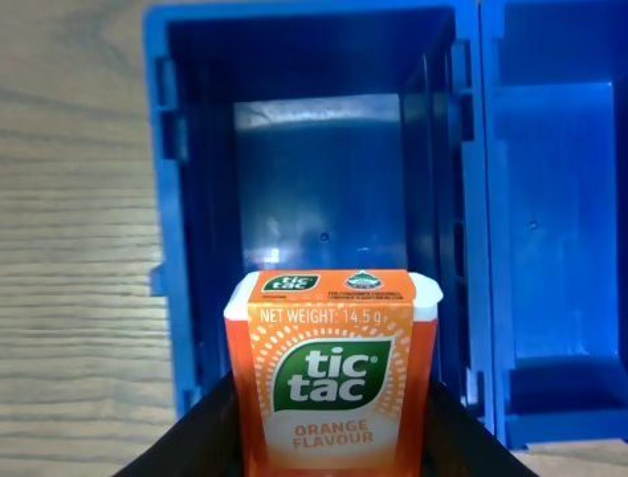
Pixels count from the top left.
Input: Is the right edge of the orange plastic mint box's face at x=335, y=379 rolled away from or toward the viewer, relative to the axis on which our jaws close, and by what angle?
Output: Away from the viewer by 1 deg
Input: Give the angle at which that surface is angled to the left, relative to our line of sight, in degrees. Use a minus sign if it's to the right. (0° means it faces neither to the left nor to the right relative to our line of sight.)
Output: 1
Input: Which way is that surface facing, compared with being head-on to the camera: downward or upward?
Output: Downward
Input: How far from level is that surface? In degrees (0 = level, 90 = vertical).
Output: 12 deg
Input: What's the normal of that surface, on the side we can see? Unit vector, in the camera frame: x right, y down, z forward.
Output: [-0.06, 0.25, -0.97]
